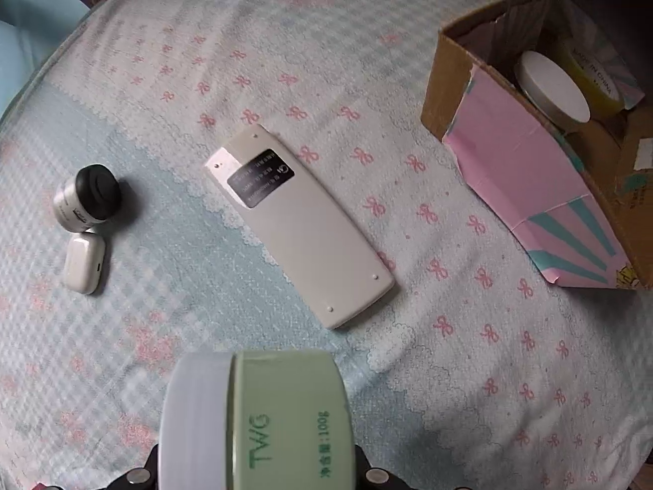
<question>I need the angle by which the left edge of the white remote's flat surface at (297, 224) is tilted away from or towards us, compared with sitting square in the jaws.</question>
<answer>17 degrees away</answer>
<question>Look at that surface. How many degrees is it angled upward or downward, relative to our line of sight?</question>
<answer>12 degrees up</answer>
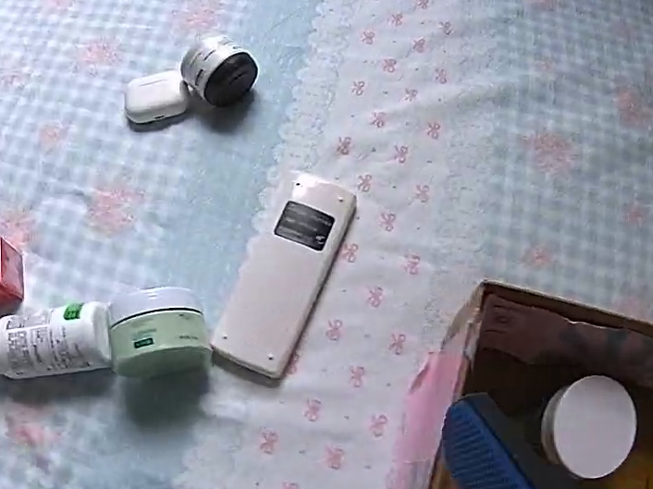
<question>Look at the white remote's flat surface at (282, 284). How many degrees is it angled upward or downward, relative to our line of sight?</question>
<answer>16 degrees up</answer>
